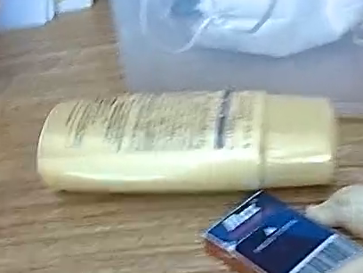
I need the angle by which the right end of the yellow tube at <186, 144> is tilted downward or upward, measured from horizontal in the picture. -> Upward by 2°.
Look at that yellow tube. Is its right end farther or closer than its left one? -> Closer.
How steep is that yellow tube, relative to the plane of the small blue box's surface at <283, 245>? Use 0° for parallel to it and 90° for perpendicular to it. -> 1°.
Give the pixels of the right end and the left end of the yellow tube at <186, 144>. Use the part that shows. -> <338, 142> and <35, 155>
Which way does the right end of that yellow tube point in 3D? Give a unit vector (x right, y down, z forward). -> x=0.99, y=-0.02, z=-0.15
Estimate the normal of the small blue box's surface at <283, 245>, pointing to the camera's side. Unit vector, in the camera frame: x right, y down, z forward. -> x=-0.09, y=-0.81, z=-0.58
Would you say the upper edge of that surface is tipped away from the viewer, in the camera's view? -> Yes.
